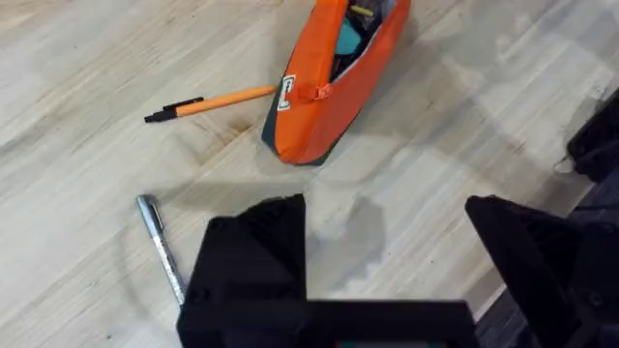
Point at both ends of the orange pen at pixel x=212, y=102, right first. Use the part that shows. x=276, y=88 and x=144, y=117
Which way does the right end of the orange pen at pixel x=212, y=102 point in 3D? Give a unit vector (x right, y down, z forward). (0.94, -0.26, 0.22)
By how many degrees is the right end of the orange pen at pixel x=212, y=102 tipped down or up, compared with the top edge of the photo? 12 deg up
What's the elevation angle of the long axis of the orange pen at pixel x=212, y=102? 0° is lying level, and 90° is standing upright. 1 deg
